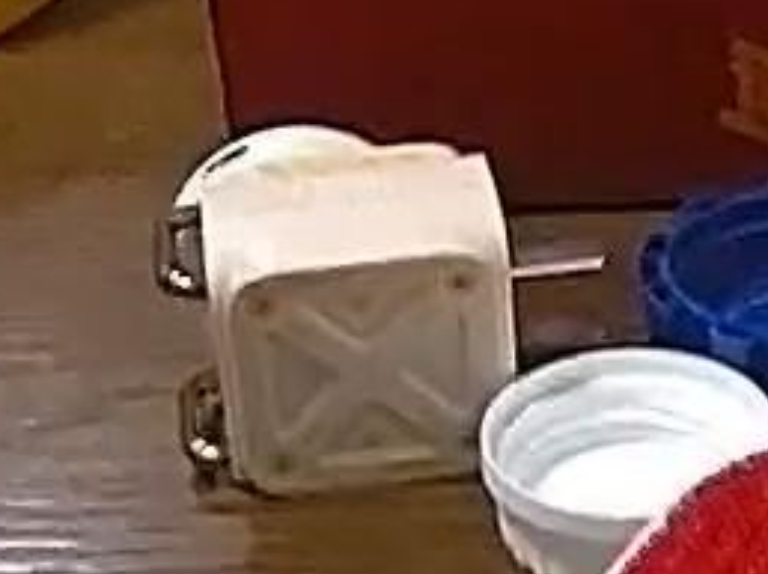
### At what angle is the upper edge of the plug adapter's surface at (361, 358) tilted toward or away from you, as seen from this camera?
30° toward me

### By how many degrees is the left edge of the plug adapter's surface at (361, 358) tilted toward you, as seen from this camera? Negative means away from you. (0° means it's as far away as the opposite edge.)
5

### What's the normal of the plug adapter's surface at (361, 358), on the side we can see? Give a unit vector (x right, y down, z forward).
(0.09, 0.47, -0.88)

